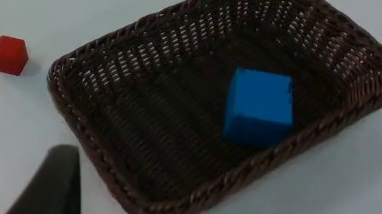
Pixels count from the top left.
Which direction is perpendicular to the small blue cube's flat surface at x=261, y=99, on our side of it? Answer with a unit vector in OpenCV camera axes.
[0.12, -0.50, -0.85]
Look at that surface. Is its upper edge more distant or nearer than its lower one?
more distant
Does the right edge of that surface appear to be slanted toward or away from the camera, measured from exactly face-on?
away from the camera
